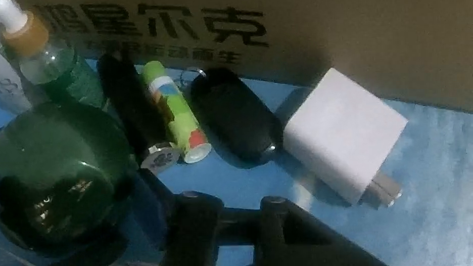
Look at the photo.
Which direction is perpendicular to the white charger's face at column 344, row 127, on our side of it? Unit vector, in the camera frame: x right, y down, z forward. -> [-0.12, -0.41, -0.91]
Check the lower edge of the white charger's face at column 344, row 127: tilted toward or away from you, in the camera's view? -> toward
